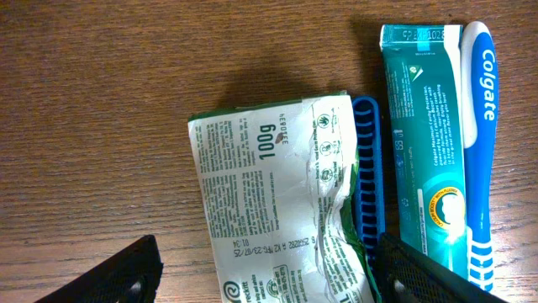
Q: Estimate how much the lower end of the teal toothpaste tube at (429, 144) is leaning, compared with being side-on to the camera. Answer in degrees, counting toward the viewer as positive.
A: 3
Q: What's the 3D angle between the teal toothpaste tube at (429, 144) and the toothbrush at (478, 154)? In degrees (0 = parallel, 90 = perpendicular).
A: 7 deg
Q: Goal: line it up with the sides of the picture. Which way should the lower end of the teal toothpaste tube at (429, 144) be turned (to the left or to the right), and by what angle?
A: turn it left by 4 deg
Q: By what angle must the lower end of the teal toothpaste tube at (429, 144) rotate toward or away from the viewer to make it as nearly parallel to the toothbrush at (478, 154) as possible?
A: turn it away from the viewer by 6 deg
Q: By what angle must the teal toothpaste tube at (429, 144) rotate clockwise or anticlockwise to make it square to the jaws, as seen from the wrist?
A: turn it clockwise by 3 deg
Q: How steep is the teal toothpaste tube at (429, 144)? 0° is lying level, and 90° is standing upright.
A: 7 deg
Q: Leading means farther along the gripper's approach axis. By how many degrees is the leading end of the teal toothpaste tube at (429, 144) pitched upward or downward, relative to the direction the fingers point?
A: up by 61 deg
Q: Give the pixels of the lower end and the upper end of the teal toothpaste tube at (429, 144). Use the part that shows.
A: (436, 275) and (420, 15)
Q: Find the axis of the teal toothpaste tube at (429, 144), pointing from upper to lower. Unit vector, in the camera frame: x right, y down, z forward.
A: x=0.04, y=1.00, z=-0.05
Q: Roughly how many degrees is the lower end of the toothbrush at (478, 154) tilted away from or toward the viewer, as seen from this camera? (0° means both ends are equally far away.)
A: away by 6 deg
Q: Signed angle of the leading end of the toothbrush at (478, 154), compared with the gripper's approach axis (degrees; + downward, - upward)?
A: -68
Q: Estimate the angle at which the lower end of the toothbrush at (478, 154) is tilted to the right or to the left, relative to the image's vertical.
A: 0 deg
